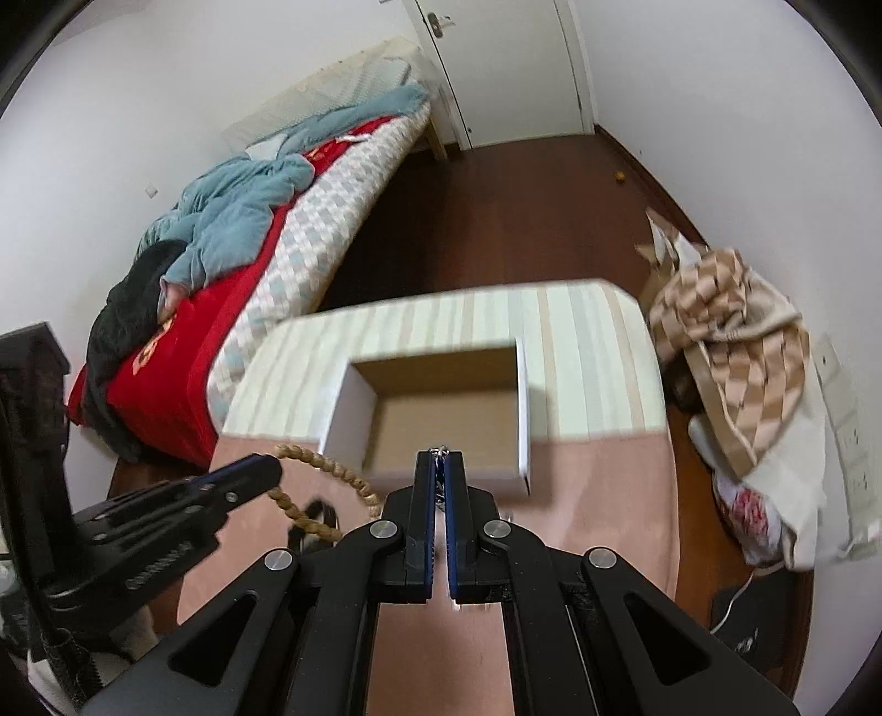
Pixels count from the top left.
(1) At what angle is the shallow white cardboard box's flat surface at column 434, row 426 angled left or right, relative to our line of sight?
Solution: Left by 20°
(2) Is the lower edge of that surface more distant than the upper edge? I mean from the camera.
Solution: No
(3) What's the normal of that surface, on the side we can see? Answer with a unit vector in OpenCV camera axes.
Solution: [-0.30, -0.58, -0.76]
